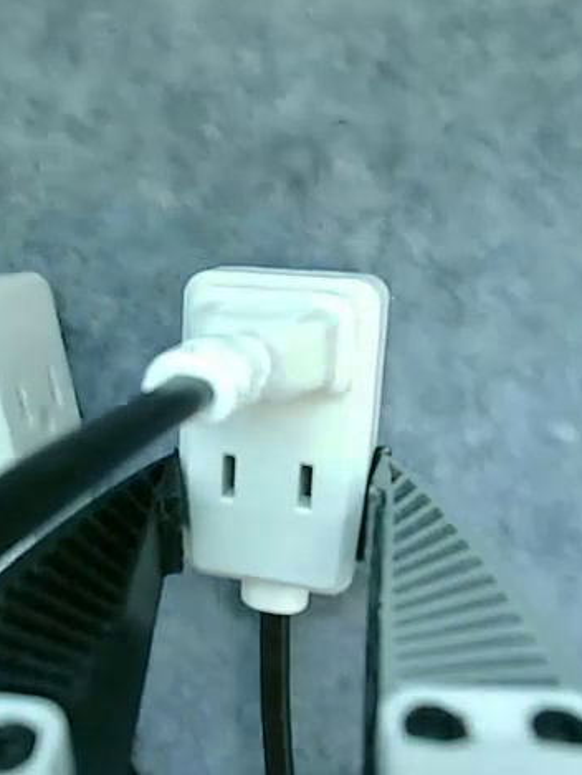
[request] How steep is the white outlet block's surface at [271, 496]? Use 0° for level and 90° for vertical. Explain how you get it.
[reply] Normal (right, down, forward): x=-0.22, y=0.24, z=-0.95
Up: x=-0.11, y=0.19, z=-0.98
Result: 7 deg
